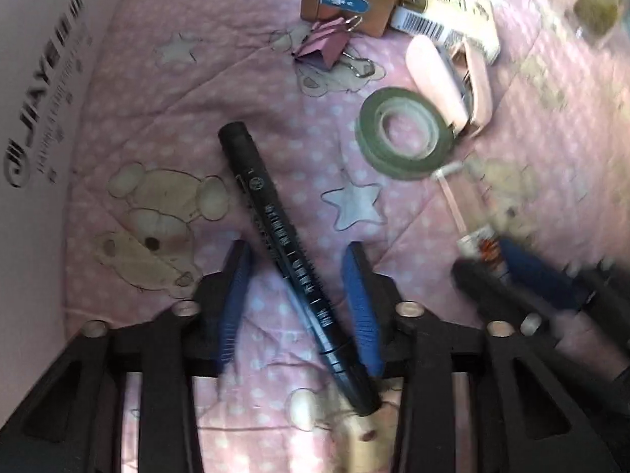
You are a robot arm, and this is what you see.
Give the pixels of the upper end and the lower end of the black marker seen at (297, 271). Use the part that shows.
(228, 123) and (372, 413)
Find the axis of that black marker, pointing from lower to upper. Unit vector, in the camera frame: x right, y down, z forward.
(-0.45, -0.89, 0.07)
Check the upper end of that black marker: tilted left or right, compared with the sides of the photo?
Left.
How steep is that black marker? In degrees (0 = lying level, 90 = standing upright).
1 degree.
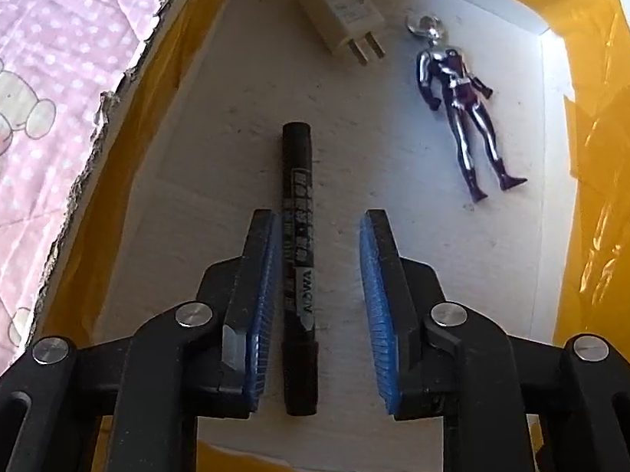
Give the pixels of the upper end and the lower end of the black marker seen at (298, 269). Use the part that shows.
(296, 122) and (301, 415)
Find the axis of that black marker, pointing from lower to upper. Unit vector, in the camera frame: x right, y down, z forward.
(-0.02, -0.99, 0.14)
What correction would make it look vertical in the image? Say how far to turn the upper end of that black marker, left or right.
Turn it right by 1 degree.
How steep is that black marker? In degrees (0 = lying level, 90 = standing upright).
0 degrees.
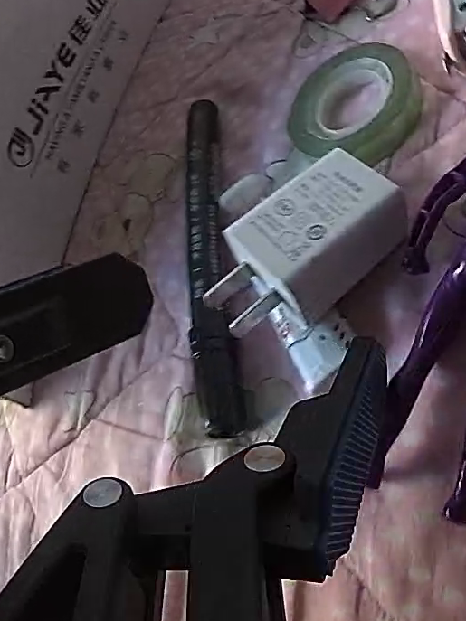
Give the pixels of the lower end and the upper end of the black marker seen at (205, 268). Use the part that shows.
(224, 436) and (202, 99)
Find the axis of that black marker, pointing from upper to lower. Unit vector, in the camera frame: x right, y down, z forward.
(0.09, 0.89, -0.45)
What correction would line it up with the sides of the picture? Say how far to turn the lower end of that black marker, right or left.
Turn it left by 4 degrees.
